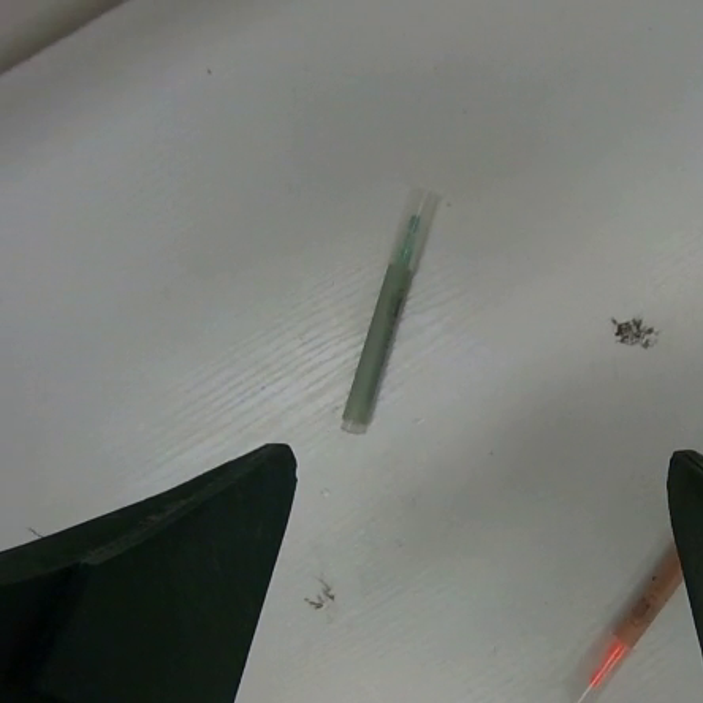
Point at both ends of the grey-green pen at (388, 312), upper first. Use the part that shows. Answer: (427, 190) and (350, 432)
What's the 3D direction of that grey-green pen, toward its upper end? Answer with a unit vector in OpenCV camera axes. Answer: x=0.30, y=-0.95, z=0.01
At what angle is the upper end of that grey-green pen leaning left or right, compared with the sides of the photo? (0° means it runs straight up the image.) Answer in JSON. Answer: {"direction": "right", "degrees": 18}
